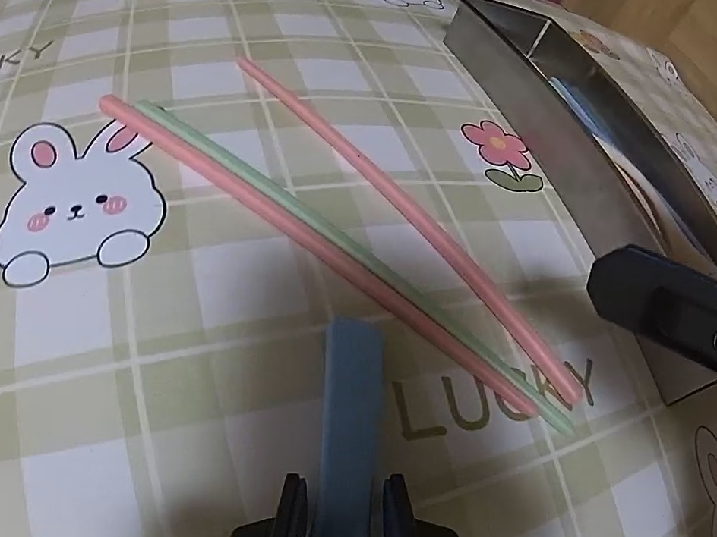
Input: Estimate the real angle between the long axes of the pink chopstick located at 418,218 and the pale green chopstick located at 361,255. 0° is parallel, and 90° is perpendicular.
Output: 12°
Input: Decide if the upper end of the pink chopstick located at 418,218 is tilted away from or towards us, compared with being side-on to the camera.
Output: away
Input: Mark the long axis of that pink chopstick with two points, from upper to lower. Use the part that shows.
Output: 237,57 and 579,402
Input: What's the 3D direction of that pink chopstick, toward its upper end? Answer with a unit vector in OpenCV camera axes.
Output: [-0.64, -0.71, 0.28]
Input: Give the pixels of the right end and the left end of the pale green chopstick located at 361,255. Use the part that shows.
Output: 574,430 and 134,100
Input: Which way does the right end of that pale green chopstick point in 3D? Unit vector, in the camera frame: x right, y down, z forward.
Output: [0.78, 0.60, -0.17]
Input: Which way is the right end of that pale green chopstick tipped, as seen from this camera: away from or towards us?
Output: towards
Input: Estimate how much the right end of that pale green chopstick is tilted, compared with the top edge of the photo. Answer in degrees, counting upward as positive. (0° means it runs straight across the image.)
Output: -37
